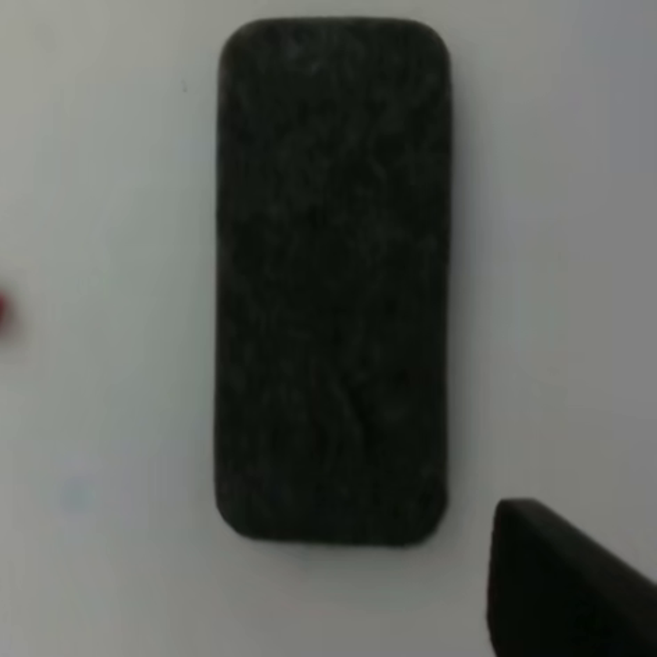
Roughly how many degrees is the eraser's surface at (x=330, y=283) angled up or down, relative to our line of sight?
0°
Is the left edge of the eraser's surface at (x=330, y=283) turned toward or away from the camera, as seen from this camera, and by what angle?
7° toward
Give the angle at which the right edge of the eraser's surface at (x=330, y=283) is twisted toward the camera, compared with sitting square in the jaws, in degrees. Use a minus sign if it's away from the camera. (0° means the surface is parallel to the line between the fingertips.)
1
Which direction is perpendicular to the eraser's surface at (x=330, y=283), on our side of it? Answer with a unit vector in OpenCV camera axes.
[0.12, 0.05, -0.99]
